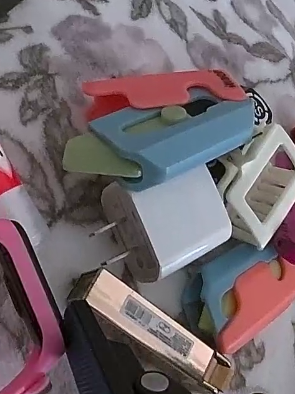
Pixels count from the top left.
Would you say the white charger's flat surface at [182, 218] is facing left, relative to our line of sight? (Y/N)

N

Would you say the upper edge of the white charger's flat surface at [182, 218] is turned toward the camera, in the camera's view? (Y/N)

N

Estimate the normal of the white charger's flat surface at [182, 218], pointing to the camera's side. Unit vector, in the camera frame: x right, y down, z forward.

(0.48, -0.21, -0.85)

